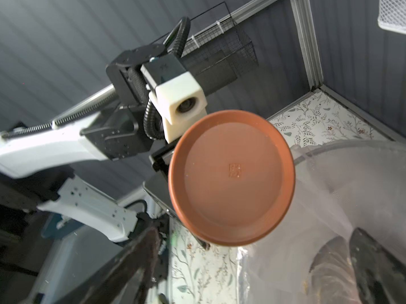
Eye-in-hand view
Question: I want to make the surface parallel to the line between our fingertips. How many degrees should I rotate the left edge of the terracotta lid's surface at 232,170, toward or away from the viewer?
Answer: turn it away from the viewer by 6°

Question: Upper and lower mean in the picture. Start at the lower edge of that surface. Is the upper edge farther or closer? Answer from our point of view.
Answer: farther

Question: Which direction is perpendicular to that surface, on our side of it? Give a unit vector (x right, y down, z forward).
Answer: x=-0.16, y=-0.27, z=-0.95

